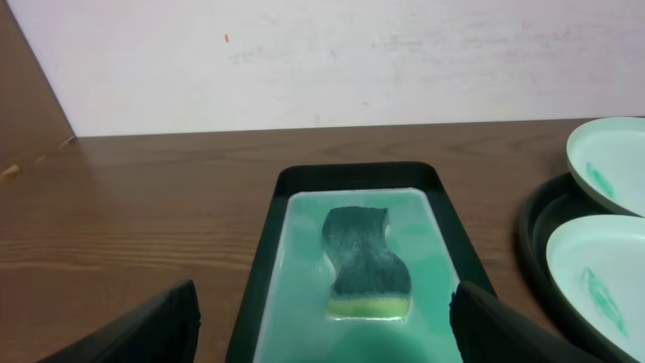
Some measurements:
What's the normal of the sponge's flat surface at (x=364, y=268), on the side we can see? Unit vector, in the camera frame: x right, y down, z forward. x=-0.08, y=-0.83, z=-0.55
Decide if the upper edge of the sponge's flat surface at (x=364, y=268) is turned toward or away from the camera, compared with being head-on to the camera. Away from the camera.
